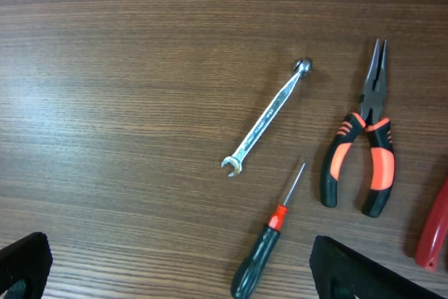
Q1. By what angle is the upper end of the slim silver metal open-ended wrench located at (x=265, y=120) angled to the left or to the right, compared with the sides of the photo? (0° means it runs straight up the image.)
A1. 36 deg to the right.

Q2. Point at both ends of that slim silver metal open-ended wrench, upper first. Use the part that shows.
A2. (x=308, y=60) and (x=226, y=174)

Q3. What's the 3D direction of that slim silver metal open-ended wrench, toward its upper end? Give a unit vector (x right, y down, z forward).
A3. [0.57, -0.81, -0.15]

